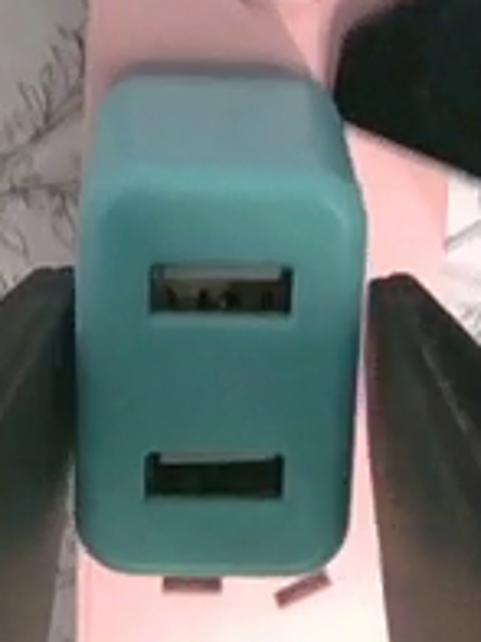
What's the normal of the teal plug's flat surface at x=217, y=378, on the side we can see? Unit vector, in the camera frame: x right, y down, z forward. [0.04, 0.27, -0.96]
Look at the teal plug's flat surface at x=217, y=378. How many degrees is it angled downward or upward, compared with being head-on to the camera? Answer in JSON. {"direction": "down", "degrees": 18}
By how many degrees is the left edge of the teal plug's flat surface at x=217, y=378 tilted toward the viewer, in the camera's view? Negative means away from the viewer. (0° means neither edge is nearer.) 1
